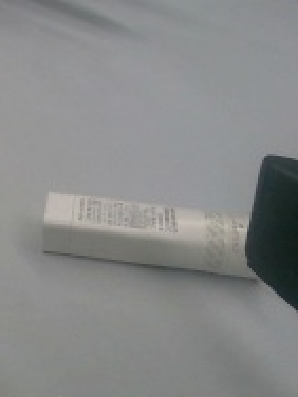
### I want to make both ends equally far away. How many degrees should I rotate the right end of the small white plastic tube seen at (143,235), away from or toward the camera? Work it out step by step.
Ends: right (256,252); left (45,219)
Axis, left to right (right, down, forward): (0.98, 0.12, 0.13)
Result: Turn it toward the camera by 8°.

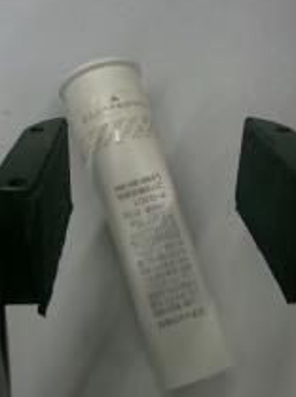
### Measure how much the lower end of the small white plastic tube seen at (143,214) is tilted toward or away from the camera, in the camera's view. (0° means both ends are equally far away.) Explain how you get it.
Ends: lower (201,380); upper (89,63)
Axis, upper to lower (right, down, forward): (0.33, 0.93, -0.14)
Result: Toward by 7°.

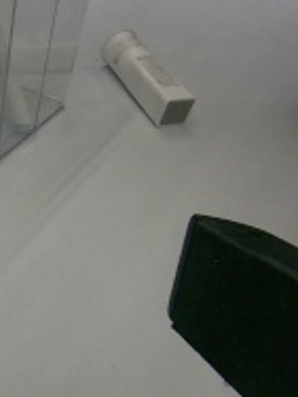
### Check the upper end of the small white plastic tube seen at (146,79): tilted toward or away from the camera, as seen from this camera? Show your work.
Ends: upper (110,36); lower (182,121)
Axis, lower to upper (right, down, forward): (-0.43, -0.71, 0.56)
Result: Away.

